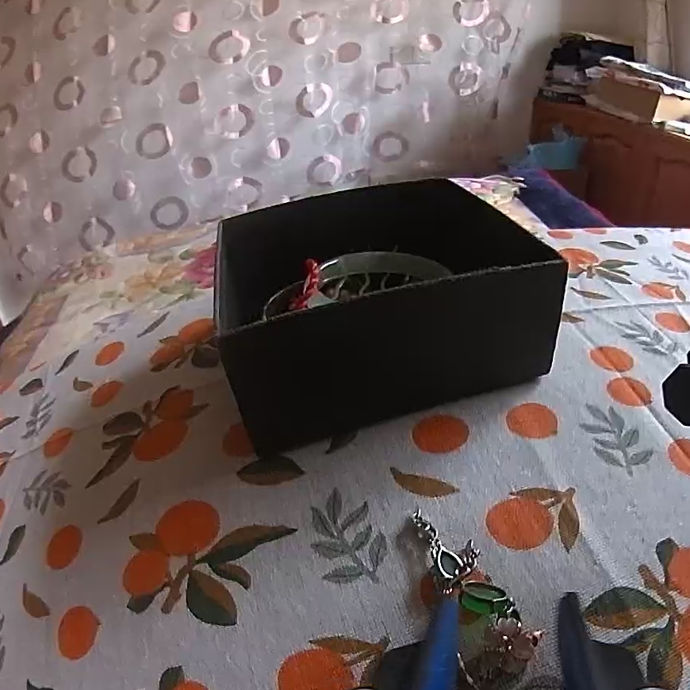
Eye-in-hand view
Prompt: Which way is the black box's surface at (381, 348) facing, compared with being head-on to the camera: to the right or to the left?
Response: right

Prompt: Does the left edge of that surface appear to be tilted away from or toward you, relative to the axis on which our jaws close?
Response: toward

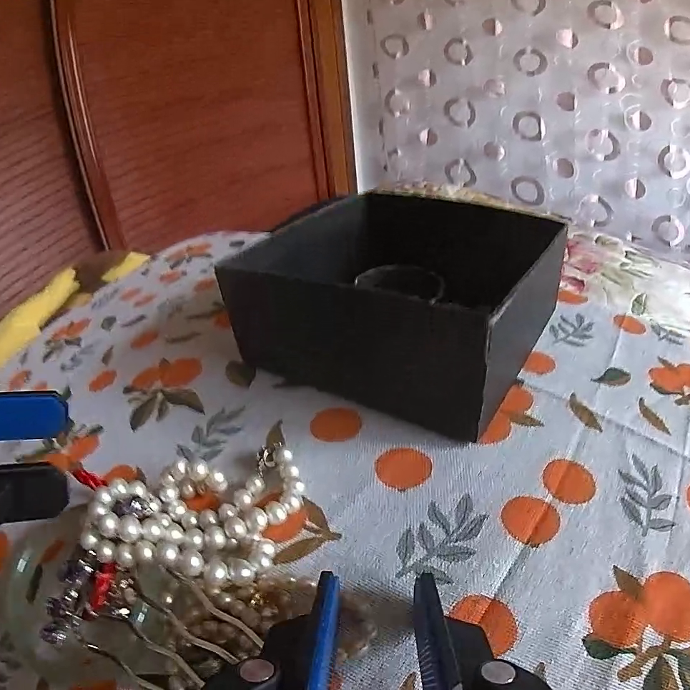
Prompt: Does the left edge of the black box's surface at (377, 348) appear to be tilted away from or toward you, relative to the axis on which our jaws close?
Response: away

